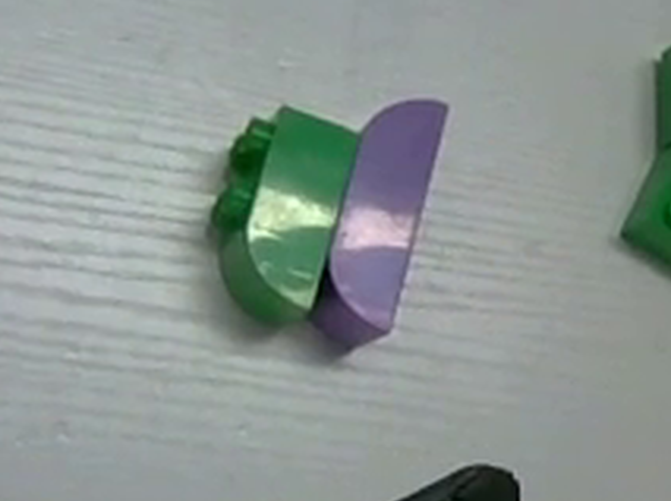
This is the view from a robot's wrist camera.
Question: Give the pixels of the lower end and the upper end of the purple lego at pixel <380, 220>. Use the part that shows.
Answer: <349, 346> and <410, 93>

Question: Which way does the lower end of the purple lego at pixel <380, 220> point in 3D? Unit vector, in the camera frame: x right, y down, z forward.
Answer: (-0.23, 0.95, -0.23)

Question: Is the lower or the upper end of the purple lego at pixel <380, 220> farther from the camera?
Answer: the upper end

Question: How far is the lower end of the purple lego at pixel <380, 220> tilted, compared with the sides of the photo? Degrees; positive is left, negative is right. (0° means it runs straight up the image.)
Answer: 14

